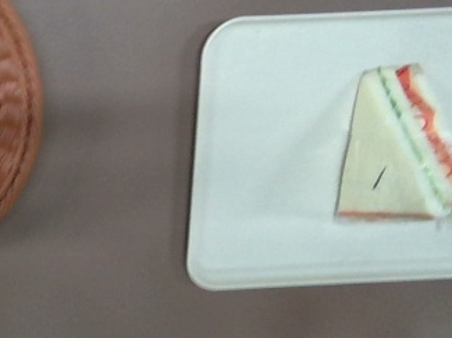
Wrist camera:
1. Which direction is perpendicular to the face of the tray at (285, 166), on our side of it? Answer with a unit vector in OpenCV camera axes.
(0.36, 0.29, -0.88)
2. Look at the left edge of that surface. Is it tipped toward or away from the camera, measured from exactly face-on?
toward
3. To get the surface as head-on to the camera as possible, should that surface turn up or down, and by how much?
turn it up by 19°
